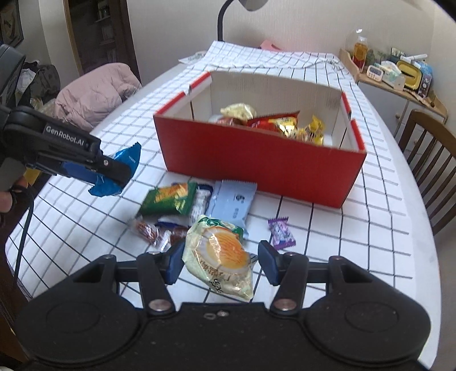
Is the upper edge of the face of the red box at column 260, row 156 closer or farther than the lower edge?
closer
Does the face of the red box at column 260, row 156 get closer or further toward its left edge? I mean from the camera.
further
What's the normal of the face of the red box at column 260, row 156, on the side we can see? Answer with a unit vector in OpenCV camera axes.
(-0.31, 0.75, -0.59)
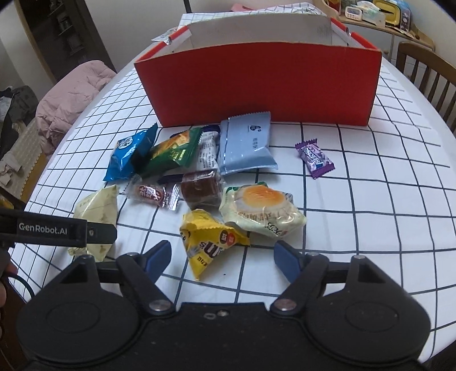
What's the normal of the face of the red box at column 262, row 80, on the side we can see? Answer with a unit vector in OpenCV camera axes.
(-0.15, 0.85, -0.51)
